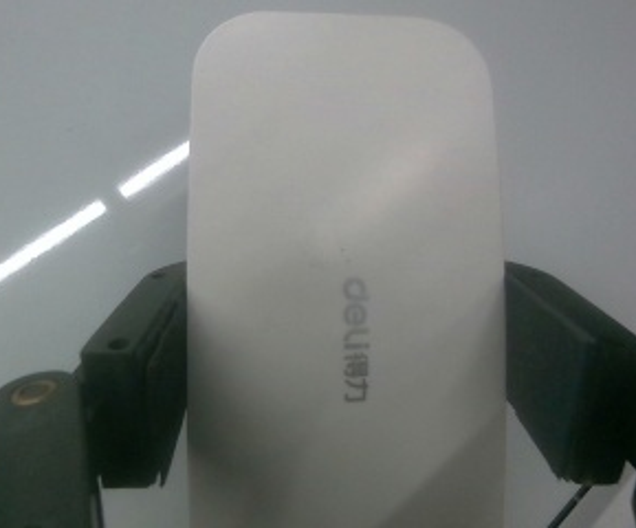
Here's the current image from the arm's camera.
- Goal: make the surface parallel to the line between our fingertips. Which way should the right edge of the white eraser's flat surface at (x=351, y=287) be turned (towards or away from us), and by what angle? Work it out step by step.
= Normal (right, down, forward): [0.11, -0.08, -0.99]
Line between the fingertips: [1.00, 0.00, 0.04]
Result: Turn it towards us by 4°.
